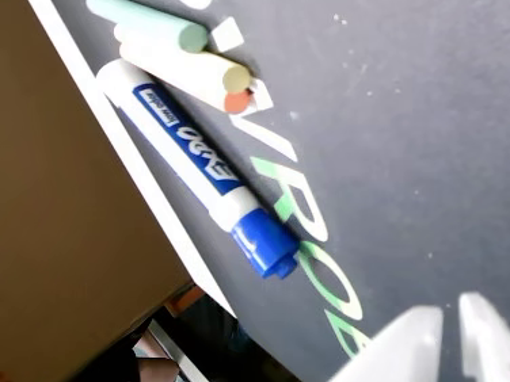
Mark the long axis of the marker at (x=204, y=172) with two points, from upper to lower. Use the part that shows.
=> (x=110, y=62) and (x=289, y=272)
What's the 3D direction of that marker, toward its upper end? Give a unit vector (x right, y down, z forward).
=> [-0.61, -0.73, 0.30]
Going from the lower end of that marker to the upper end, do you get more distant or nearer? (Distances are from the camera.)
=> more distant
